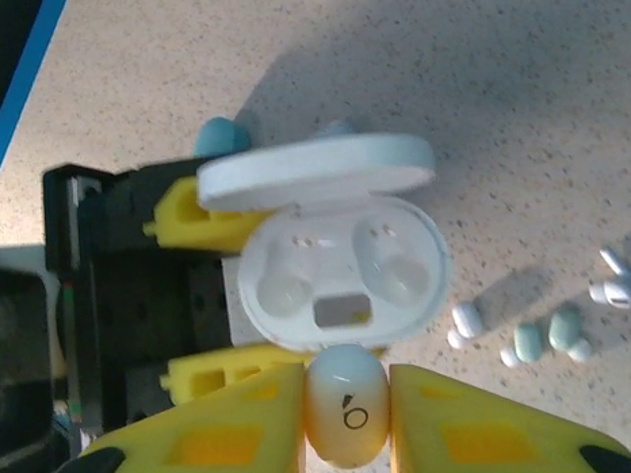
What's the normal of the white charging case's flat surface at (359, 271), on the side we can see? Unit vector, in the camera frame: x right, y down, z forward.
[-0.24, -0.10, -0.97]
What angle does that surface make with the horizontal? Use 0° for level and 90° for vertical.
17 degrees.
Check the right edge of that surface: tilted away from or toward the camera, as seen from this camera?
Toward.
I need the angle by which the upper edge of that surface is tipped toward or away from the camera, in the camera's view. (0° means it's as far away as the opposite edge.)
Away by 2 degrees.
